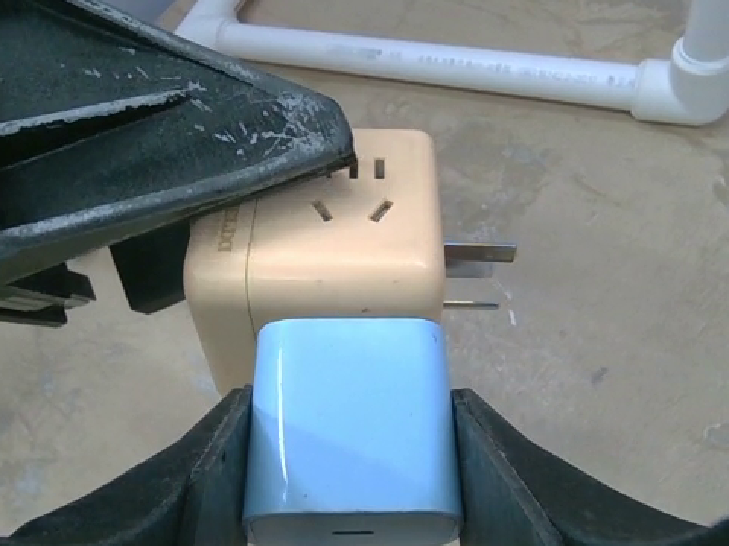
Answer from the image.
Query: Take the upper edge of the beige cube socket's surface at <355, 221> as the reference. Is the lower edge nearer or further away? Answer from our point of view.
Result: nearer
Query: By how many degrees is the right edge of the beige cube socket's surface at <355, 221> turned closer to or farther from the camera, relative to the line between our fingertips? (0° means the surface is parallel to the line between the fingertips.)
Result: 1 deg farther
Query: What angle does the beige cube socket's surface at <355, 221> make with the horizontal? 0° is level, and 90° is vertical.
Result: 18 deg
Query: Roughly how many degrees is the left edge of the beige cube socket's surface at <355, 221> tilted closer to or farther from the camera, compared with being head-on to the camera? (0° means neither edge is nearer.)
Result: 1 deg closer
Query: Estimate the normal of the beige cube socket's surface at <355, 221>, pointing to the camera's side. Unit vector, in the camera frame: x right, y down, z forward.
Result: x=0.02, y=-0.61, z=-0.79
